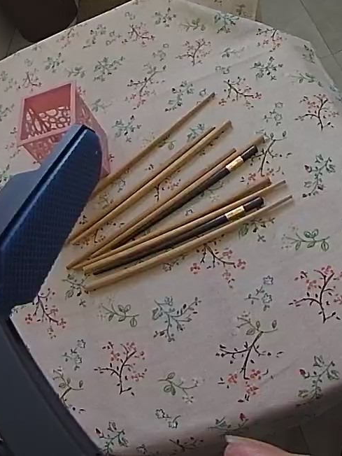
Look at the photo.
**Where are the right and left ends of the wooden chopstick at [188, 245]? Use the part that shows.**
[292, 196] and [83, 286]

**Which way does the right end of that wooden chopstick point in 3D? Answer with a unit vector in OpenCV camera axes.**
x=0.90, y=-0.42, z=-0.13

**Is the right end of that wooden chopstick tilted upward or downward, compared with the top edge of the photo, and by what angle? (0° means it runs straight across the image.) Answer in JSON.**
{"direction": "up", "degrees": 23}

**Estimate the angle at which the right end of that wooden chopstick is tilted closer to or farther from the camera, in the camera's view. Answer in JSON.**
{"direction": "closer", "degrees": 7}

